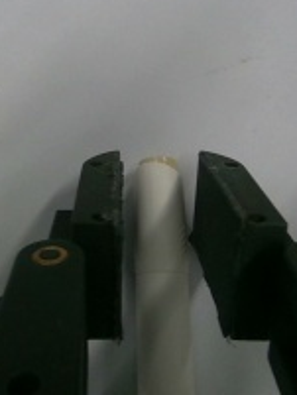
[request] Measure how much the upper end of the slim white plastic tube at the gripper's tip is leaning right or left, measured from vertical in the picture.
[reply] 1° left
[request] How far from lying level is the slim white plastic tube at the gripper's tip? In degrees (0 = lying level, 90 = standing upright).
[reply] 3°
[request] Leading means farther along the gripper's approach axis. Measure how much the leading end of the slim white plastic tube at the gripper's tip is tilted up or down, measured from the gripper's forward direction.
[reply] 50° up
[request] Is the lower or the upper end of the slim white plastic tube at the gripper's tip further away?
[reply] the upper end
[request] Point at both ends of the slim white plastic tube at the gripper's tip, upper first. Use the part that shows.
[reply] (x=161, y=157) and (x=165, y=394)
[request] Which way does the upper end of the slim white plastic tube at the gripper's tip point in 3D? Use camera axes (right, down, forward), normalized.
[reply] x=0.00, y=-0.95, z=0.30
